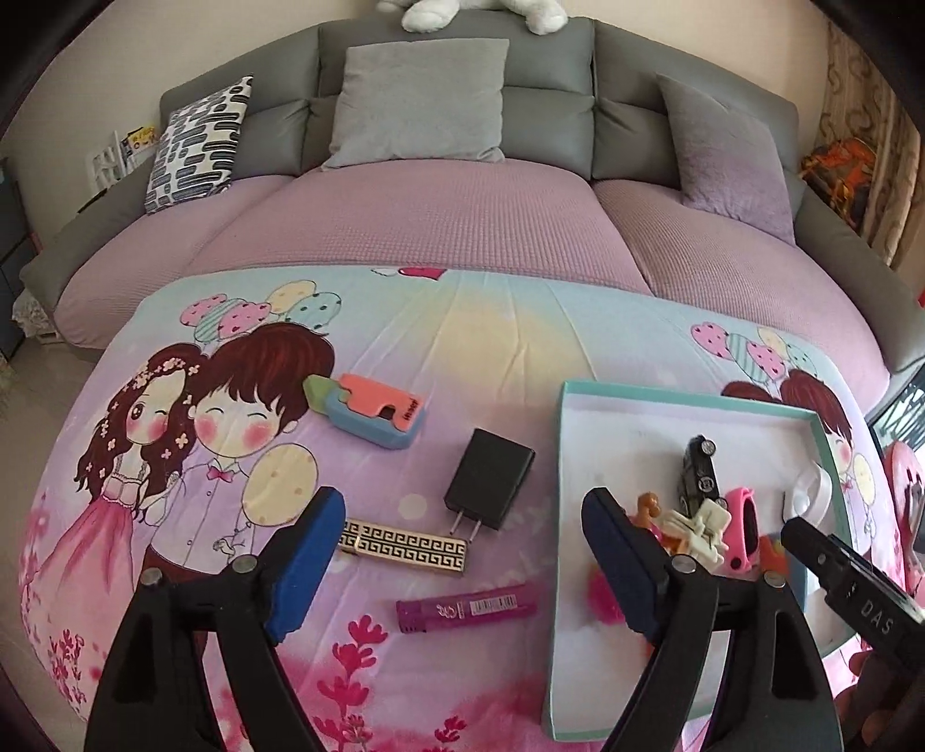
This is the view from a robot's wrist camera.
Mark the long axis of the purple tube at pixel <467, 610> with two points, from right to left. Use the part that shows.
<537, 596> and <396, 618>
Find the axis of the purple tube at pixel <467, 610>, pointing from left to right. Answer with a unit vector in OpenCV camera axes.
x=0.98, y=-0.09, z=0.15
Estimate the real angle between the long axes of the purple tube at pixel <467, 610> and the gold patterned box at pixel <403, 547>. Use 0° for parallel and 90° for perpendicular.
19 degrees
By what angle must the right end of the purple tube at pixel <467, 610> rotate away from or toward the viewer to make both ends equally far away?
turn it toward the viewer by 5 degrees
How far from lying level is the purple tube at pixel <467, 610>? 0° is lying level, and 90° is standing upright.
3 degrees
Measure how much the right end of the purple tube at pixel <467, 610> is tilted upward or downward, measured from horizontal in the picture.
up by 9 degrees
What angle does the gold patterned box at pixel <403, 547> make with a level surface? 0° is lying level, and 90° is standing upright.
2 degrees
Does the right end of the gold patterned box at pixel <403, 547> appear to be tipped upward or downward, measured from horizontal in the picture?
down
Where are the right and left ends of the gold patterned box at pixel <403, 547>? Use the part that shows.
<466, 558> and <341, 532>
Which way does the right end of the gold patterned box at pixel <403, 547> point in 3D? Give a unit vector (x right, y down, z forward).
x=0.99, y=0.15, z=-0.06
